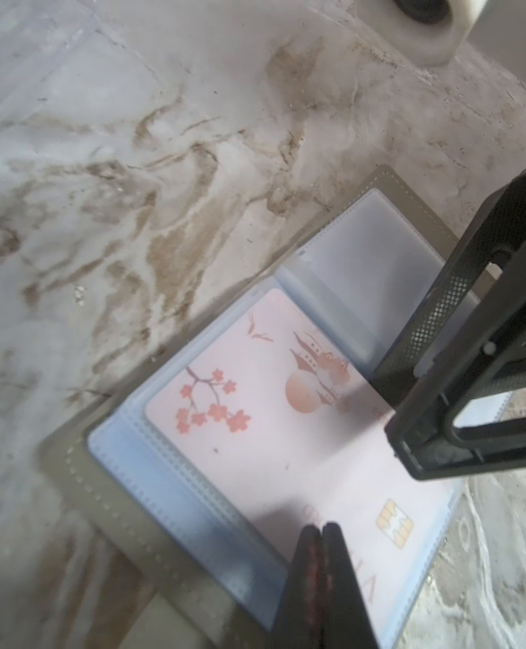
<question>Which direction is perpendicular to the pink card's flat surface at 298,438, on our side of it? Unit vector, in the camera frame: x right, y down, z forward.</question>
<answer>(0.24, -0.38, -0.90)</answer>
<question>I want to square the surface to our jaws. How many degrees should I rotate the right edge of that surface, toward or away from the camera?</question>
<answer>Turn it toward the camera by 22 degrees.</answer>
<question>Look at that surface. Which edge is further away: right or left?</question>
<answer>Right.</answer>
